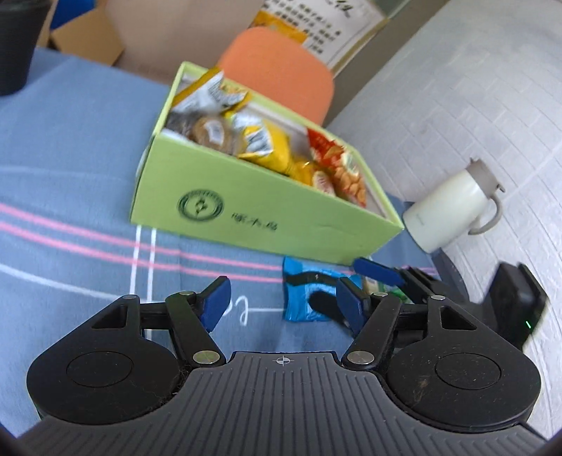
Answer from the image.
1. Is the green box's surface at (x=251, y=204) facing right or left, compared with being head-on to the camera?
Right.
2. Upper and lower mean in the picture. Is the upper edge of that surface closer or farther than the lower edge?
Closer.
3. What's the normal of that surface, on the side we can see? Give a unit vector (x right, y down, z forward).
[0.21, 0.78, -0.59]
